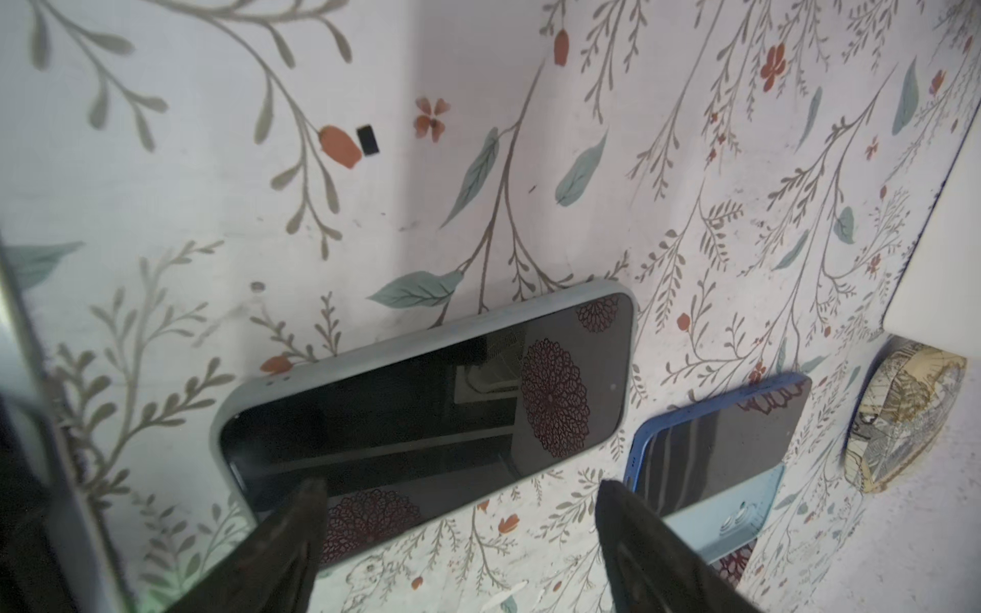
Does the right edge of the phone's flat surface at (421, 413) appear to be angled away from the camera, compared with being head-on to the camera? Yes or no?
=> Yes.
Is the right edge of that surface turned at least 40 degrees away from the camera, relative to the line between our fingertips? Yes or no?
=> No.
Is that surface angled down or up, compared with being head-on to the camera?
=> Down.
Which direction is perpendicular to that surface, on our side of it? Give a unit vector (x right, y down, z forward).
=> [0.43, 0.37, -0.83]
